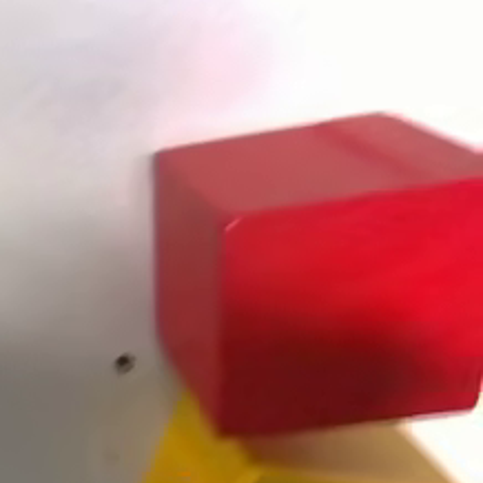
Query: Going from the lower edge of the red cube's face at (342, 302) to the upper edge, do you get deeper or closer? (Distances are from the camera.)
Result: closer
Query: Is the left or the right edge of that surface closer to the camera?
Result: left
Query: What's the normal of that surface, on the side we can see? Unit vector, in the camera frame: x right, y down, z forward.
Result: x=0.31, y=0.37, z=-0.88
